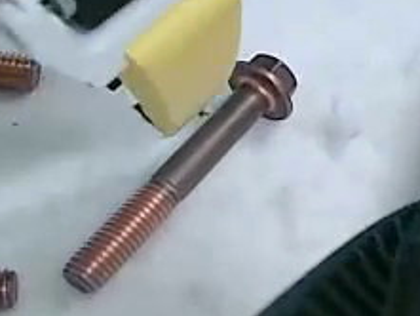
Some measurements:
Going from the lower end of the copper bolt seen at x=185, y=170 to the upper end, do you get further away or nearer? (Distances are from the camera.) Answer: Further away.
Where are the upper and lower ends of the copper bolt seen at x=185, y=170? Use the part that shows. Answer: x=287, y=67 and x=71, y=286
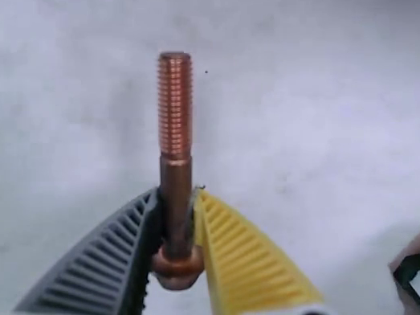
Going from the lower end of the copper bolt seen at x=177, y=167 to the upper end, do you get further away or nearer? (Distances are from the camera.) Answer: Nearer.
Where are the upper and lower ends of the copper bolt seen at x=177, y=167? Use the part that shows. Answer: x=172, y=52 and x=181, y=289
